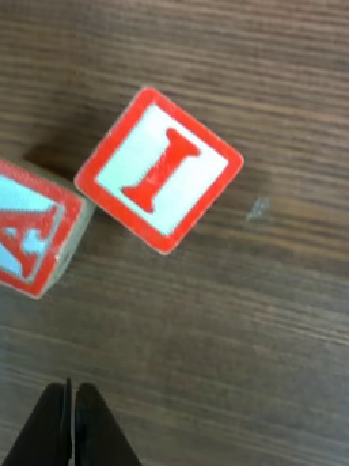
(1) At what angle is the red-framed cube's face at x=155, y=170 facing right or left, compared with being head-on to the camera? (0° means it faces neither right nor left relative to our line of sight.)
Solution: 0°
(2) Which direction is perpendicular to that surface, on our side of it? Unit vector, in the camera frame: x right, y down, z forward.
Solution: [0.04, 0.10, -0.99]
